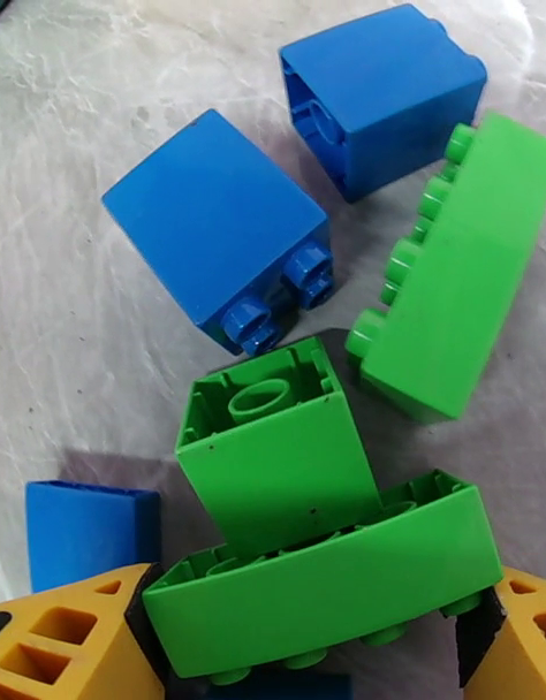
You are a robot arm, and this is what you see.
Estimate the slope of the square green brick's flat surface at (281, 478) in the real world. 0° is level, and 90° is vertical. 20 degrees
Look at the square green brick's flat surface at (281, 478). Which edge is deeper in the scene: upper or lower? lower
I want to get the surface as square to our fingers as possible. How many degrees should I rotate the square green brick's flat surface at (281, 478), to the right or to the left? turn it 2 degrees left
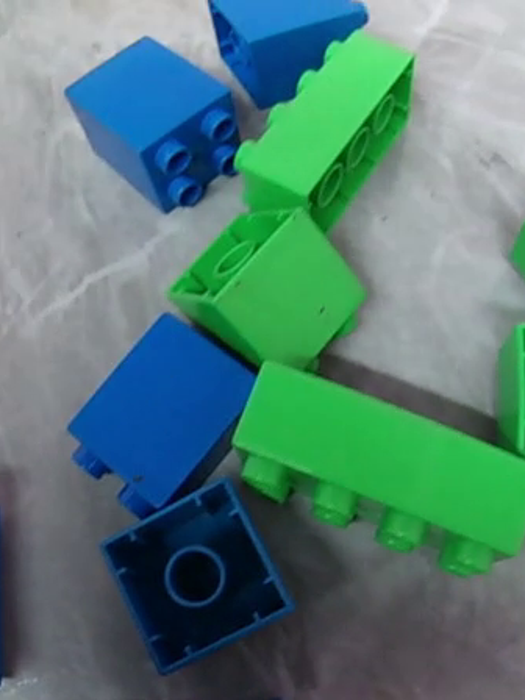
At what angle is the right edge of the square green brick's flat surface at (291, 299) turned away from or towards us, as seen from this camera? 28 degrees away
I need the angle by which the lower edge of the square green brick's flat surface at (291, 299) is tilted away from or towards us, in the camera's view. 3 degrees away
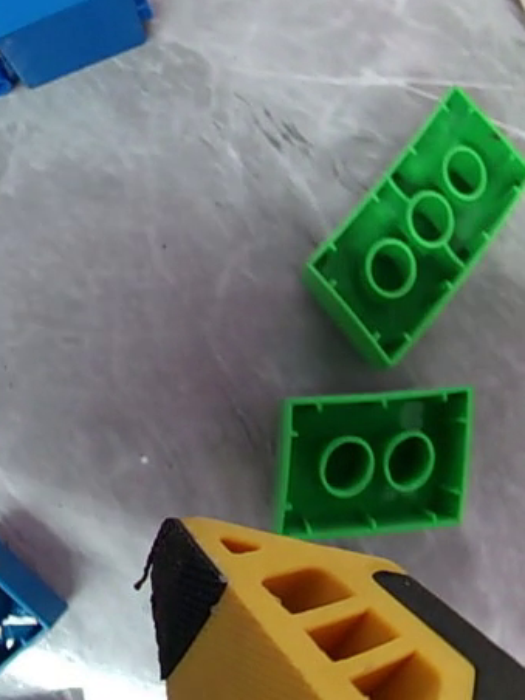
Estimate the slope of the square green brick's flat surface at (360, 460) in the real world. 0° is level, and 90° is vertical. 4 degrees
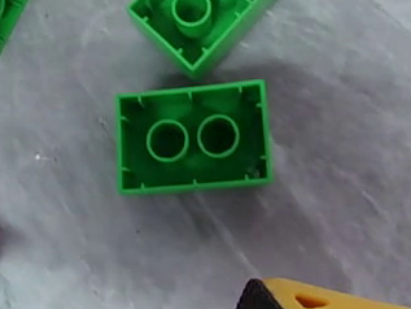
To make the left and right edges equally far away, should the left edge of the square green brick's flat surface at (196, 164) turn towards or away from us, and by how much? turn it 6 degrees towards us
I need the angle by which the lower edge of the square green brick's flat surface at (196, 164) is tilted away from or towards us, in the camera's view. 2 degrees towards
